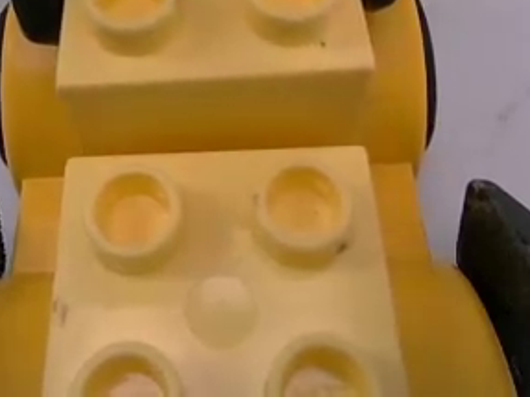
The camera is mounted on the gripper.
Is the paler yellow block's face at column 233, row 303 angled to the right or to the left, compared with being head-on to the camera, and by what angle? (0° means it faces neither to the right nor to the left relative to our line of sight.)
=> To the left by 3°
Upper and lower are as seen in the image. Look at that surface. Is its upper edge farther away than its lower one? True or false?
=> True
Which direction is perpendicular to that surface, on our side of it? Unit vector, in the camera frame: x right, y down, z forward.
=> (-0.02, -0.42, -0.91)
